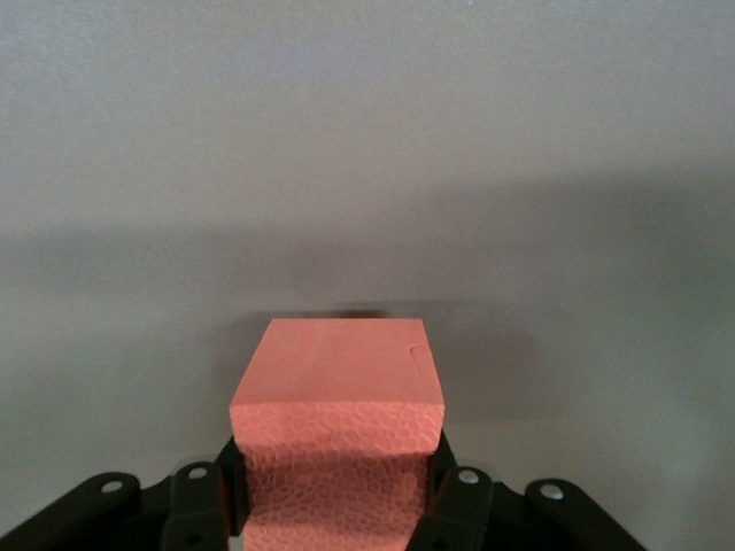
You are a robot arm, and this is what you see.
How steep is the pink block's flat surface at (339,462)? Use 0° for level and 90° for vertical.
4 degrees.
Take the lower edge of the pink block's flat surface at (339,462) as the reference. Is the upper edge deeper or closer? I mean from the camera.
Closer.
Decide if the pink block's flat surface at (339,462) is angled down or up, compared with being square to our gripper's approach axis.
Down.
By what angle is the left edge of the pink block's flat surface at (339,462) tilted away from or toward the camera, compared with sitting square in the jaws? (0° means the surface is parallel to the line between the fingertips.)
Toward the camera by 1 degree.
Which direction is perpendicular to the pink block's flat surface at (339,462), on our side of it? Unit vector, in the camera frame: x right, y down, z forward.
(0.02, 0.30, -0.96)
